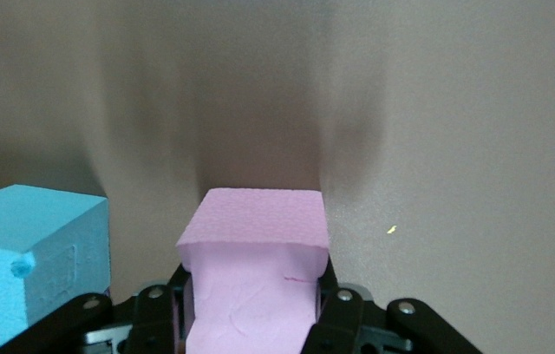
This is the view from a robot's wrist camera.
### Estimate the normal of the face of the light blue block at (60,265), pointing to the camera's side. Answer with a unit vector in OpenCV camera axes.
(0.99, 0.09, -0.06)

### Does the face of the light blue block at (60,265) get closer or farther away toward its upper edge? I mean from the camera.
Closer.

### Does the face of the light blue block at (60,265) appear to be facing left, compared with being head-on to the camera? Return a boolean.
False

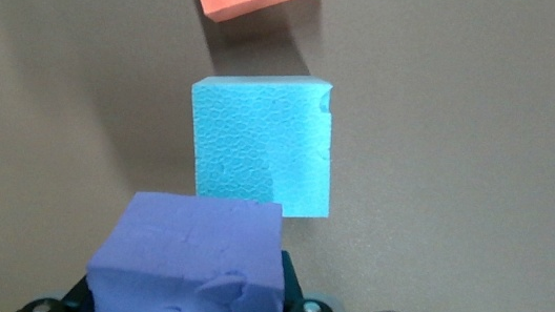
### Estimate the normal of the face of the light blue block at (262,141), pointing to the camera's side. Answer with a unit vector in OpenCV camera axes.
(0.04, 0.24, -0.97)

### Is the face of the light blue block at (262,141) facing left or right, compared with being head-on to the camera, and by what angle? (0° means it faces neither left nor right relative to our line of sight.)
0 degrees.

